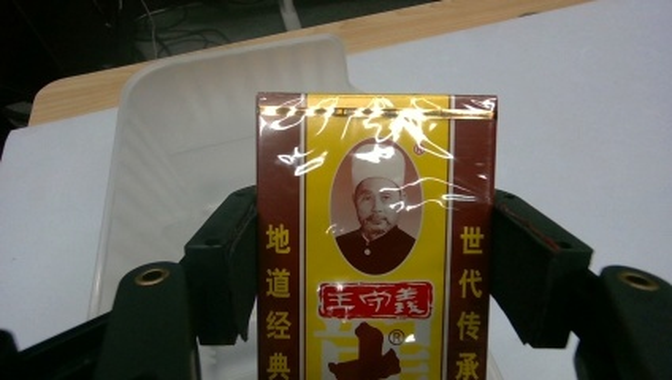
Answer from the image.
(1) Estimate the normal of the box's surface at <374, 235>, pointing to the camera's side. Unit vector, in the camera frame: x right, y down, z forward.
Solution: [0.03, -0.02, -1.00]
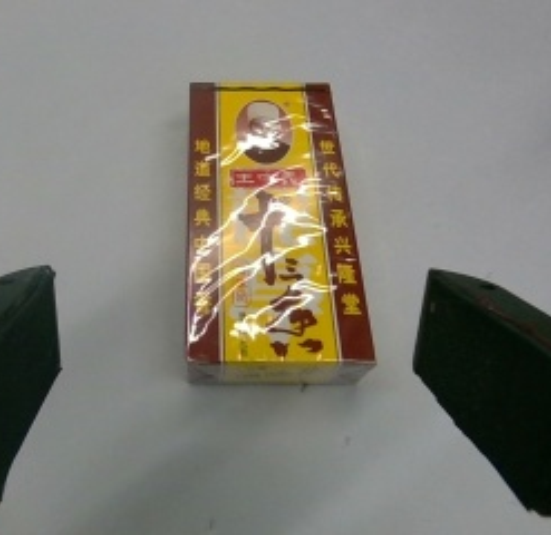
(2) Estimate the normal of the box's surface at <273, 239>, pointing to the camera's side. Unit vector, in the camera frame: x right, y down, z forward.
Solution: [0.15, -0.45, -0.88]
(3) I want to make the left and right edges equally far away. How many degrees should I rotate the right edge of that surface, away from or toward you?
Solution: turn it toward me by 10°
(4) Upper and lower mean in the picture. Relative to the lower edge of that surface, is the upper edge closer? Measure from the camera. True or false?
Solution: false
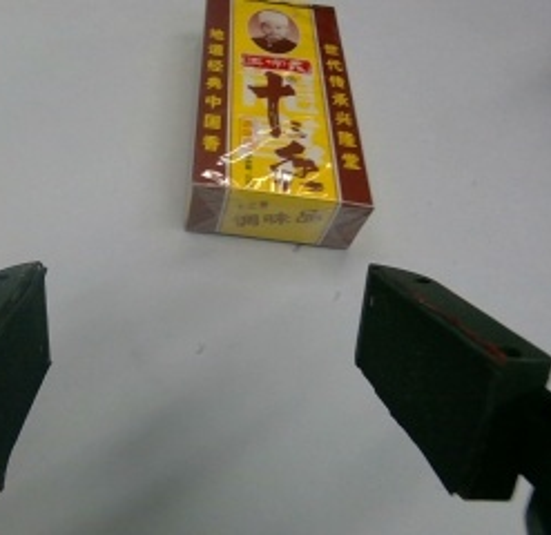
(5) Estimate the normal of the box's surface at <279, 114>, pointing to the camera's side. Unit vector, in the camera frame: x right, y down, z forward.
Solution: [0.27, -0.53, -0.81]
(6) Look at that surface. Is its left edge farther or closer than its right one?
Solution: closer
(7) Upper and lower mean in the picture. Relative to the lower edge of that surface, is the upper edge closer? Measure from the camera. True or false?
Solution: false
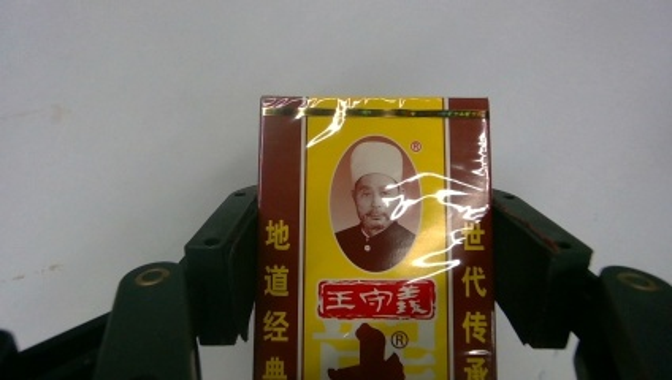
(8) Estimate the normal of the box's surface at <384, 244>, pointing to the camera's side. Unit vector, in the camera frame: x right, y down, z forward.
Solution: [0.00, -0.14, -0.99]
